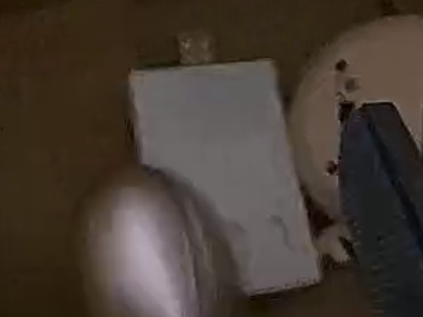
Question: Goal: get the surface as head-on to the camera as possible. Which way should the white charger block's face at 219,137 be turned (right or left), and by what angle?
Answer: turn it 6 deg left

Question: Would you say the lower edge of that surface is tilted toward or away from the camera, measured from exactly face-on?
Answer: toward

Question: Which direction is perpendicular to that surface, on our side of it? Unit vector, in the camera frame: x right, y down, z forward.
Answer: (0.10, -0.25, -0.96)

